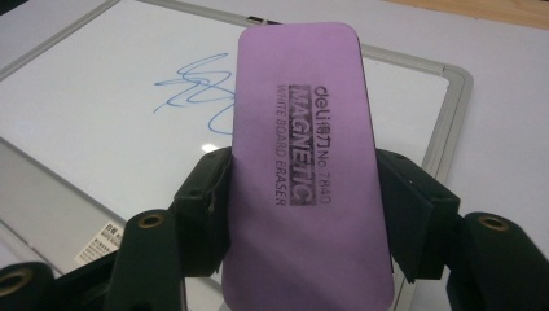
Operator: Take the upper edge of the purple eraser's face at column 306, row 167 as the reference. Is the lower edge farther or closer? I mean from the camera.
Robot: closer
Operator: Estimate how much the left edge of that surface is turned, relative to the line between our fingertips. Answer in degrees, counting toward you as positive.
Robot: -4
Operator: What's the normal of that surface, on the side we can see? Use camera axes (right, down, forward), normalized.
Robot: x=-0.06, y=-0.32, z=-0.94
